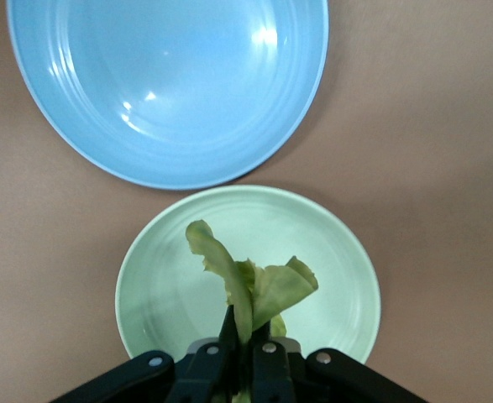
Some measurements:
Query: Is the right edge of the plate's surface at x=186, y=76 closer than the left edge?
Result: yes
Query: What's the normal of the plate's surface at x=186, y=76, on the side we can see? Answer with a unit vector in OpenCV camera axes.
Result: (-0.11, 0.19, -0.97)
